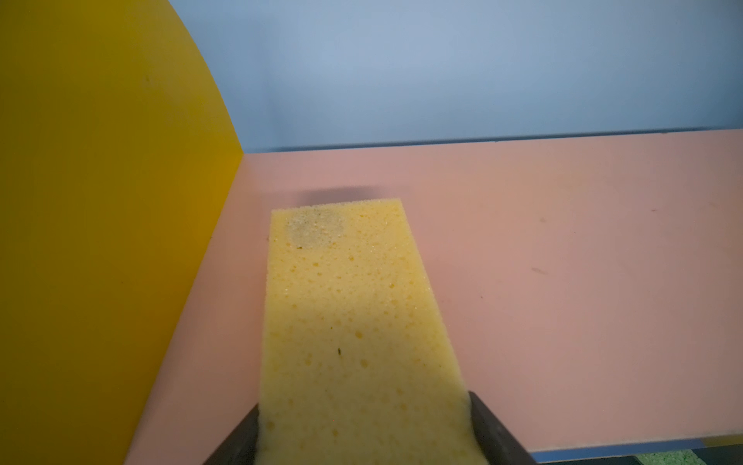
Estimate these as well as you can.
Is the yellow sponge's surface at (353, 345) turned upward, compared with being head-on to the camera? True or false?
true
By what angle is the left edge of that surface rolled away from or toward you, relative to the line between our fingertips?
0 degrees
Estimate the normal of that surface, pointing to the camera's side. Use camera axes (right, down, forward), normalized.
[0.02, -0.69, -0.73]
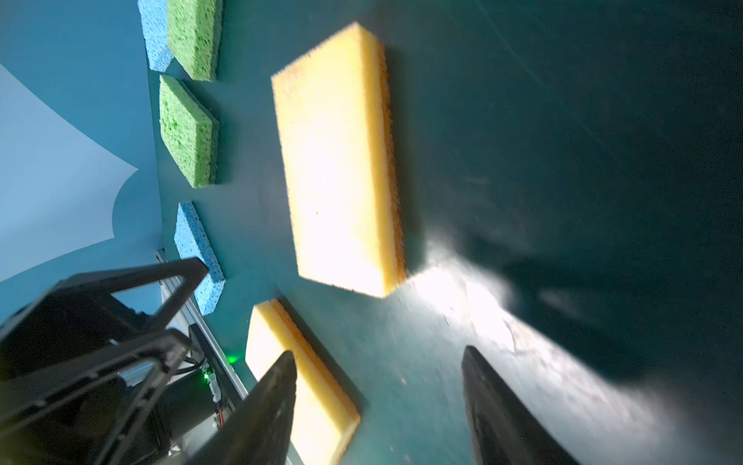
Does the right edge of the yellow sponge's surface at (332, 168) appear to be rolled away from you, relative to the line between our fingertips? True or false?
false
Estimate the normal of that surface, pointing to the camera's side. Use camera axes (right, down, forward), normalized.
[-0.65, 0.21, -0.73]
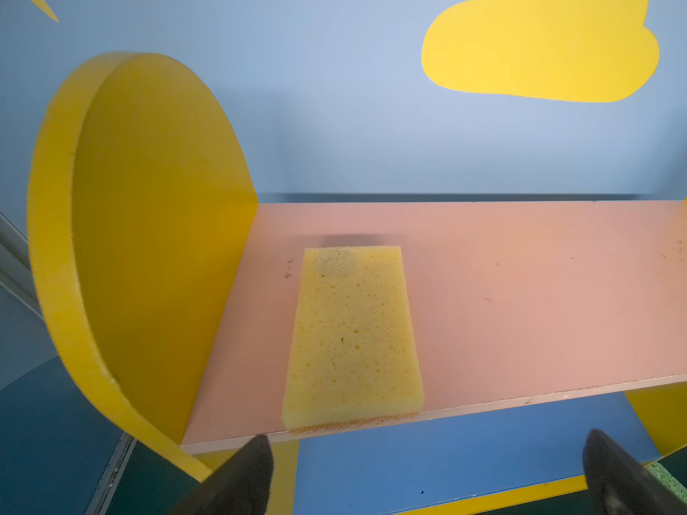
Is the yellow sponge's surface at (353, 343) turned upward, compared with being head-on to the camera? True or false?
true
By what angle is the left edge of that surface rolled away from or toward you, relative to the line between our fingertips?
7 degrees toward
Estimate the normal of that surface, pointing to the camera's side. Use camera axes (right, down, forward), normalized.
[-0.07, -0.68, -0.73]
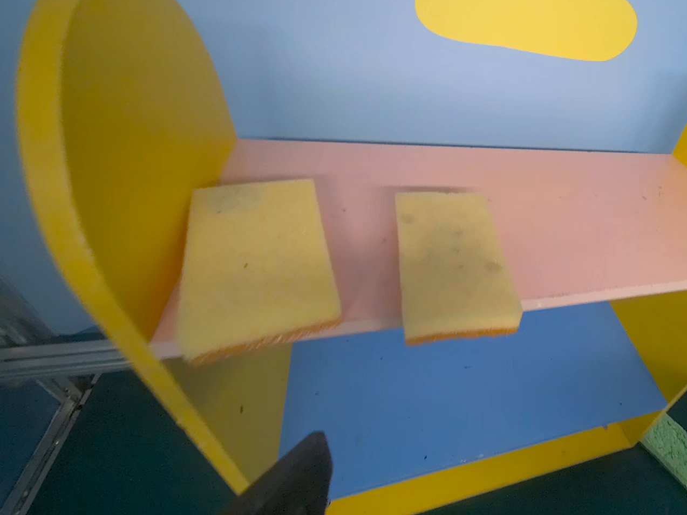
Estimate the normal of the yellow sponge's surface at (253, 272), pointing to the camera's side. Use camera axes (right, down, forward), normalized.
[-0.07, -0.66, -0.75]
